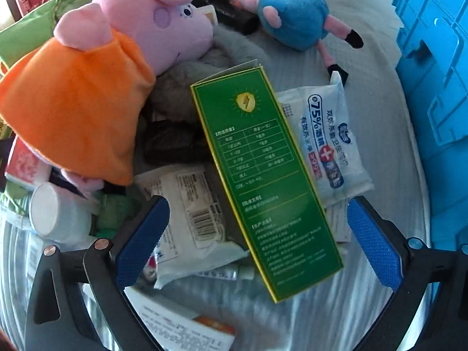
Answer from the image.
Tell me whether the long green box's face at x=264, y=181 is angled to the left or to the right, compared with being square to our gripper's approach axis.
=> to the right
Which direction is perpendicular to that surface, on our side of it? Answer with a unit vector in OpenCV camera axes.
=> [0.05, -0.09, -0.99]
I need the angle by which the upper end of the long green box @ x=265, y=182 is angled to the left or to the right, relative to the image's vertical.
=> to the left by 22 degrees
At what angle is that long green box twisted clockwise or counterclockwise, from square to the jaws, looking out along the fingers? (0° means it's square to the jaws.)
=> counterclockwise by 24 degrees
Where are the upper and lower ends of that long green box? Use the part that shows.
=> x=222, y=71 and x=310, y=290
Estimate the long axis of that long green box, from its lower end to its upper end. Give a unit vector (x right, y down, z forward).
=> [-0.35, -0.93, 0.07]
